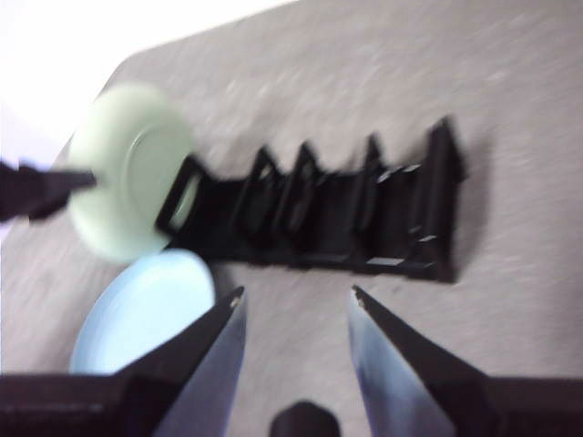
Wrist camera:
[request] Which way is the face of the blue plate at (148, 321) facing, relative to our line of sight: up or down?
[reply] up
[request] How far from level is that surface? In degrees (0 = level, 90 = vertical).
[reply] 2 degrees
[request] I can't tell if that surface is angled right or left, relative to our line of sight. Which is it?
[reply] left
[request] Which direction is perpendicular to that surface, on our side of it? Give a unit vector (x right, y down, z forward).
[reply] [-0.45, -0.49, -0.75]
